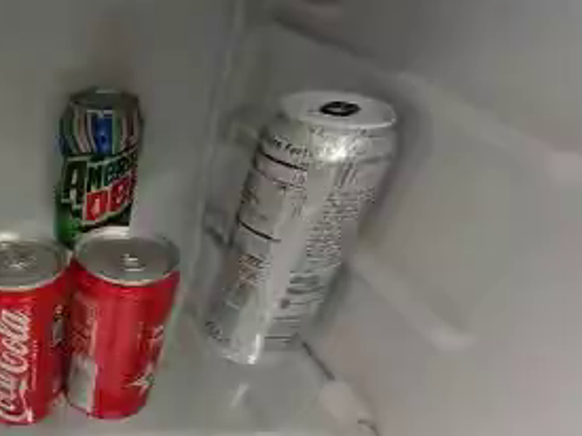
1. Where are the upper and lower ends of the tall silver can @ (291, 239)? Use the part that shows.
(349, 93) and (242, 362)
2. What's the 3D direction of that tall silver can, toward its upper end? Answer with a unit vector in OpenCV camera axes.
(0.26, -0.88, -0.41)
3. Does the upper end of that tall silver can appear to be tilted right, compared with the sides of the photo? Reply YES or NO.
YES
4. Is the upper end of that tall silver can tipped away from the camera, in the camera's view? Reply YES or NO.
NO
